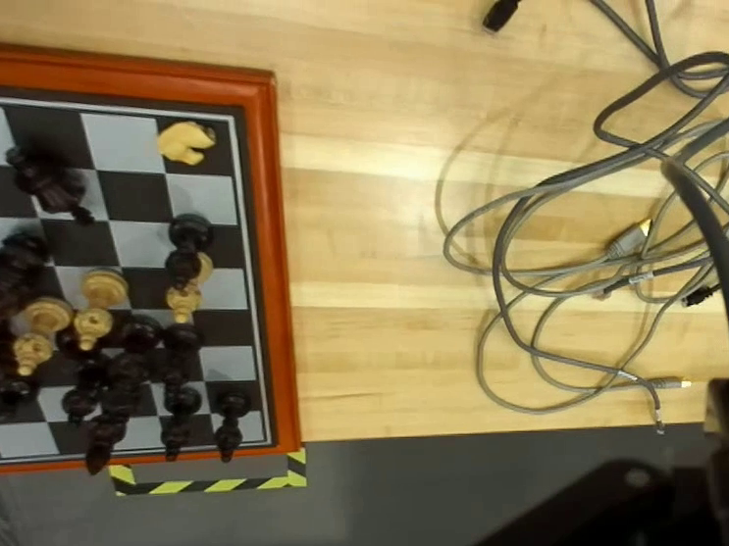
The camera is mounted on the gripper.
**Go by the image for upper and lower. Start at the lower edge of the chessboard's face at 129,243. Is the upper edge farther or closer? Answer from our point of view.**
closer

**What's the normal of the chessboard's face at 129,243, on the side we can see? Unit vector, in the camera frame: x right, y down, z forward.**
(0.04, 0.56, -0.83)

